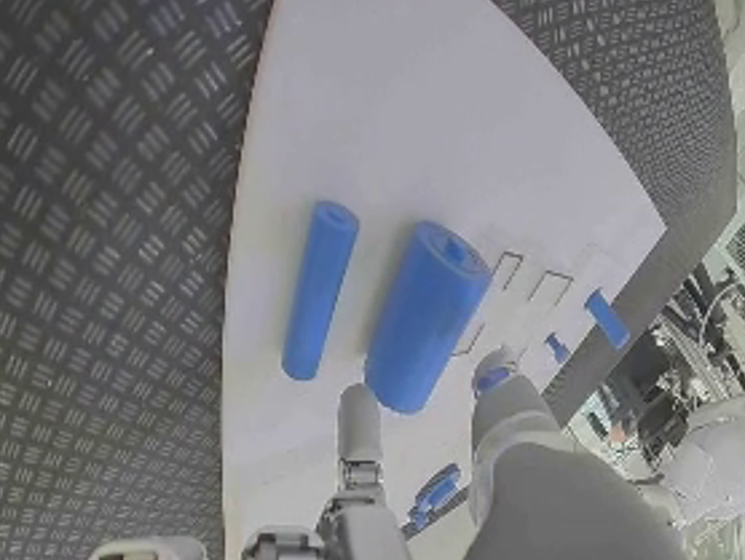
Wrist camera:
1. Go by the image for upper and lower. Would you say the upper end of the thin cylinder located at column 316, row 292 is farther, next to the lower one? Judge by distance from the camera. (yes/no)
No
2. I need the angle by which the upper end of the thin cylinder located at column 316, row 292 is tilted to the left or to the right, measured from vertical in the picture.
15 deg to the right
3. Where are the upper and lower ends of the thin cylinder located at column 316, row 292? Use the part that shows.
column 341, row 205 and column 294, row 379
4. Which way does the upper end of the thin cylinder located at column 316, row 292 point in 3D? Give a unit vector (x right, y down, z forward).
x=0.37, y=-0.83, z=-0.42
